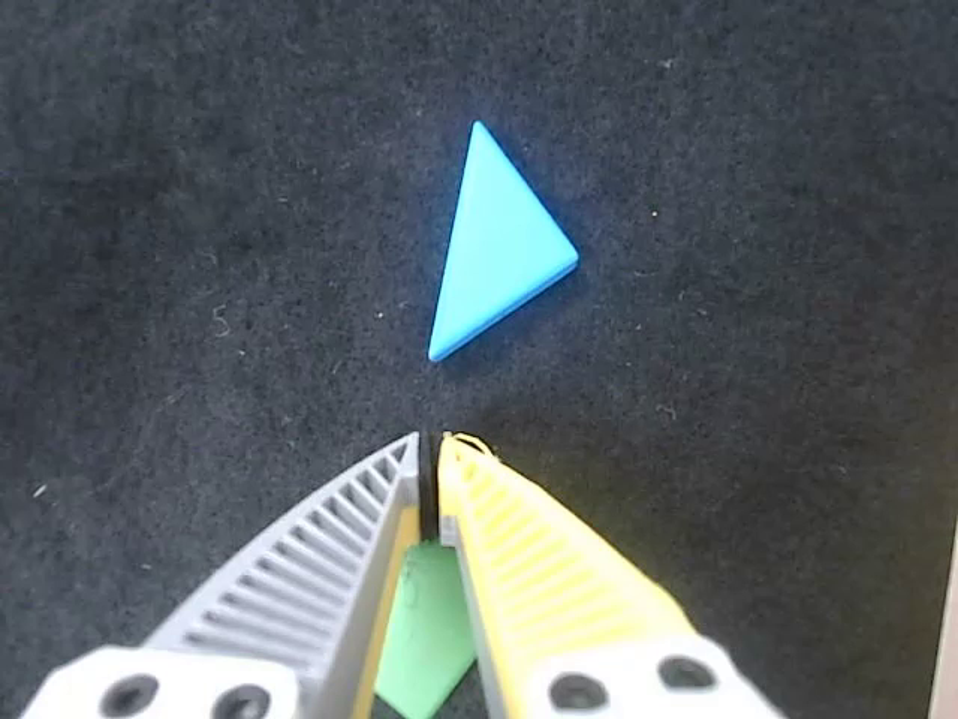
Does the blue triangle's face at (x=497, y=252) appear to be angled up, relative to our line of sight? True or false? True.
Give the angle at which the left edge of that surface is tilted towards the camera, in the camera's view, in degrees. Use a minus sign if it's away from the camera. -3
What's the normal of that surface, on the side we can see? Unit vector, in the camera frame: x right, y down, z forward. (-0.07, -0.07, -0.99)
